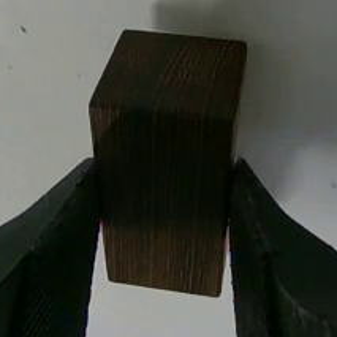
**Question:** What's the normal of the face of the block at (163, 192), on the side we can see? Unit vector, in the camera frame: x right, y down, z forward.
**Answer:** [-0.21, 0.68, -0.71]

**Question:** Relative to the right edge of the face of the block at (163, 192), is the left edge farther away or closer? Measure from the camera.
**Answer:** Farther away.

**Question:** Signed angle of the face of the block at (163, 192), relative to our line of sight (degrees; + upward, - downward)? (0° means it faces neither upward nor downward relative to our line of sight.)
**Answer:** -46

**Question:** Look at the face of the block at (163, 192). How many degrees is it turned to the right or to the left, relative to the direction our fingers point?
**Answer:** 10° to the left.

